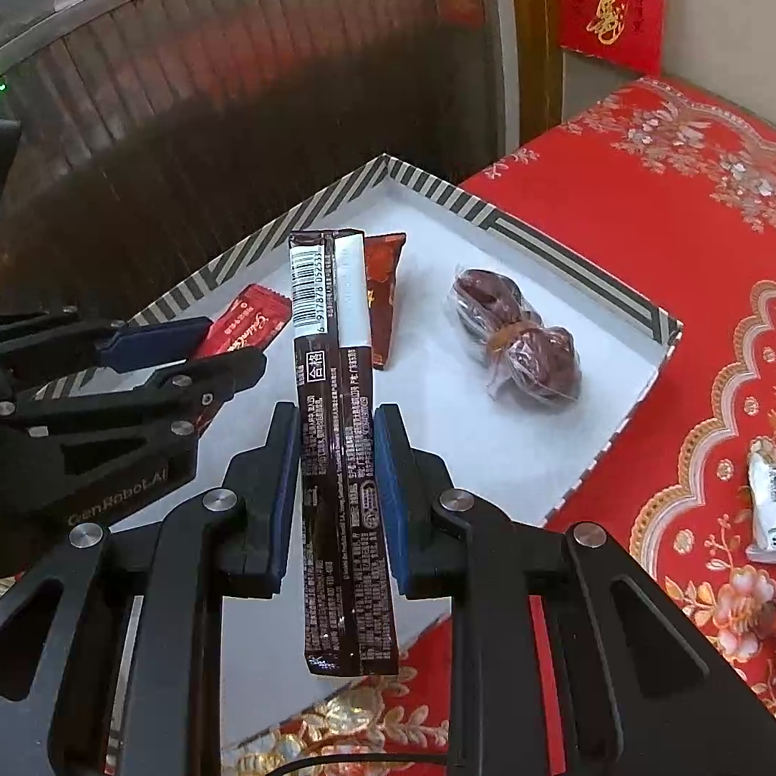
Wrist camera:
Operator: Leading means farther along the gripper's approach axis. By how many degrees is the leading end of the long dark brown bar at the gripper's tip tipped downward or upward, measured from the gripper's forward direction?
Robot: 46 deg upward
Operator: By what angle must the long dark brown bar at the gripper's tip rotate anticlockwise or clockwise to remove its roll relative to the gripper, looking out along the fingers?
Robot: turn it 5 deg clockwise
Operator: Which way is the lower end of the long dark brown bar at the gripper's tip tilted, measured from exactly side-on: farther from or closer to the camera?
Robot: closer to the camera
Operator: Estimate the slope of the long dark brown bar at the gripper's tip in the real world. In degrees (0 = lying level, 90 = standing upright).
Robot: 11 deg
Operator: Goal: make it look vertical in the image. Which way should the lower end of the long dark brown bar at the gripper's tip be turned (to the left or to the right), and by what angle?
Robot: turn it 4 deg to the left
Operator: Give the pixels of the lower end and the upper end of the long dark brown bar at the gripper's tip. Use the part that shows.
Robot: column 354, row 678 and column 323, row 229
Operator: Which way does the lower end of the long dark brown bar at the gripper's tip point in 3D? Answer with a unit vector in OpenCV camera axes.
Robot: [0.11, 0.94, -0.32]
